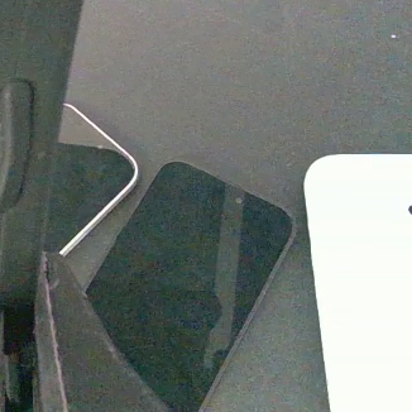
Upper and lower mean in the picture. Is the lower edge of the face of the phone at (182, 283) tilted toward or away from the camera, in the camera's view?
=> Toward the camera.
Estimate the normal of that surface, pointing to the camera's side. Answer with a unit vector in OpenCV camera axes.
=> [0.01, -0.28, -0.96]
